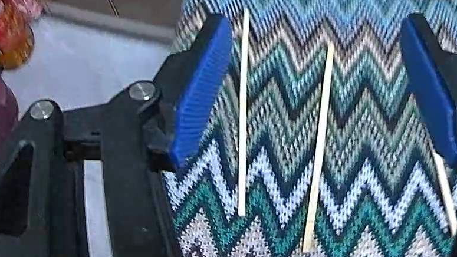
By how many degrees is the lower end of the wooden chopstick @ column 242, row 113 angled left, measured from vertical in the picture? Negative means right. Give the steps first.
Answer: Ends: lower column 243, row 216; upper column 246, row 8
Result: 1
